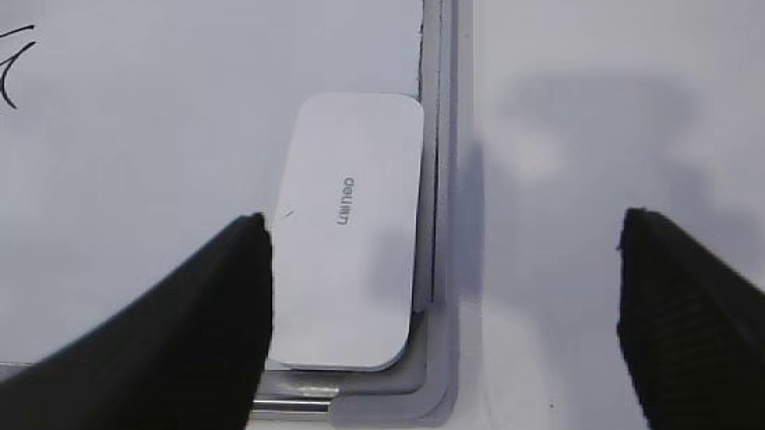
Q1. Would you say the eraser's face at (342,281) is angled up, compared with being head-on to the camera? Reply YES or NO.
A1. YES

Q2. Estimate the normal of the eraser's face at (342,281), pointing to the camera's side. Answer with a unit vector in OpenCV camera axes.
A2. x=-0.02, y=-0.44, z=-0.90

